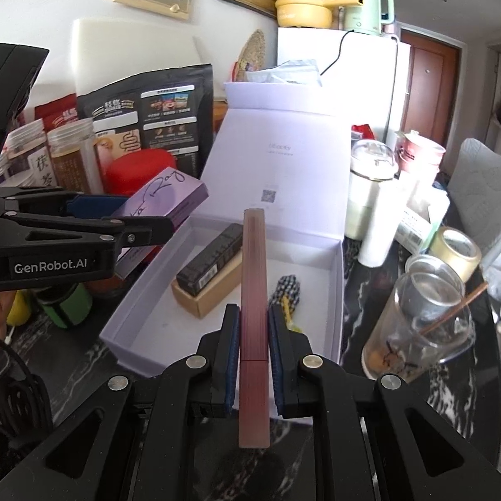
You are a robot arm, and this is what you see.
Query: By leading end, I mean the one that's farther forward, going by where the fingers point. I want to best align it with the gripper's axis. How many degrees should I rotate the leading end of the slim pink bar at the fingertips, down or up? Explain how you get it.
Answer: Ends: upper (252, 209); lower (255, 448)
Axis, lower to upper (right, down, forward): [0.00, -0.79, 0.62]
Fingers: [0.01, -0.28, 0.96]
Result: turn it down by 35 deg
